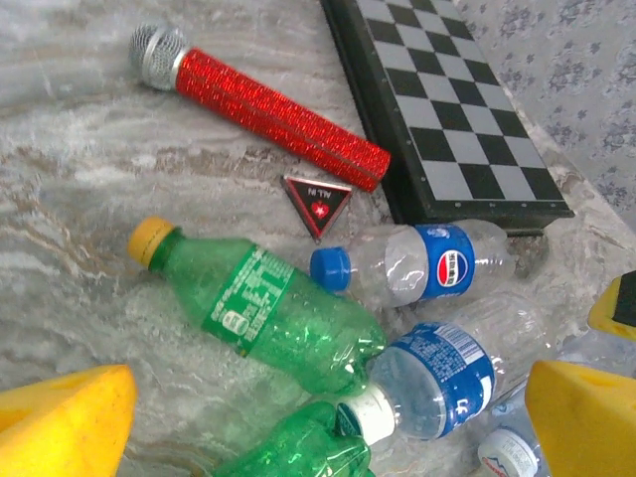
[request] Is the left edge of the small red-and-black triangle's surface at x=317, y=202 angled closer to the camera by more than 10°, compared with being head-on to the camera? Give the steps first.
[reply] Normal (right, down, forward): [0.33, -0.46, -0.83]
Result: Yes
